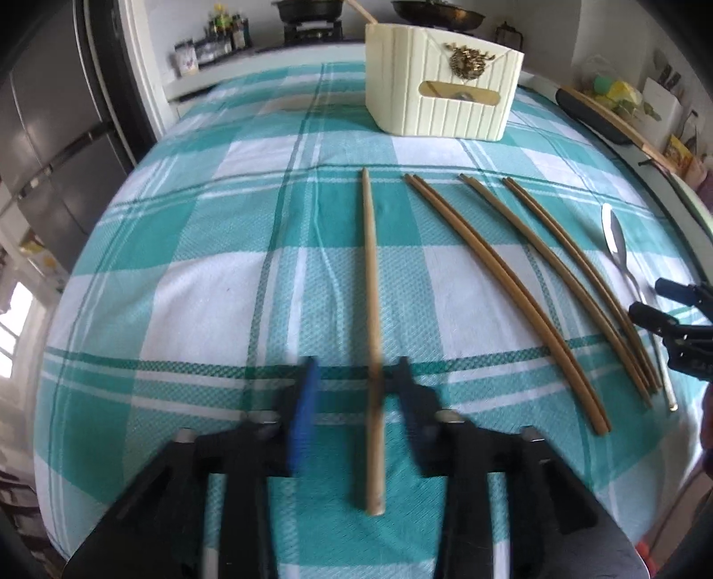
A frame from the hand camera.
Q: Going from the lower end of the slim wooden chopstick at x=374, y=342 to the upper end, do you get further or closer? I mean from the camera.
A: further
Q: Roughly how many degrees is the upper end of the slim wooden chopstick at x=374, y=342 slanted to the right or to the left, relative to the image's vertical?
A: 2° left
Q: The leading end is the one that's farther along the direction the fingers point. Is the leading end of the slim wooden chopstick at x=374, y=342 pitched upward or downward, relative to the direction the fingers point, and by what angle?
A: 42° up
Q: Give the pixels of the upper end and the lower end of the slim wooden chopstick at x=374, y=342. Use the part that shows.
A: x=366, y=167 and x=376, y=515
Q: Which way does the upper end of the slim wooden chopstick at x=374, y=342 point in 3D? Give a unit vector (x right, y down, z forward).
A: x=0.00, y=-0.83, z=0.55
